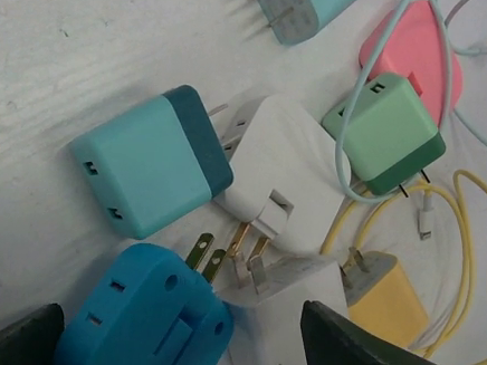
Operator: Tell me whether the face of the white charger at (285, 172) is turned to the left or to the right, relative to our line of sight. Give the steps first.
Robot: Normal (right, down, forward): x=0.57, y=-0.02, z=-0.82
Result: right
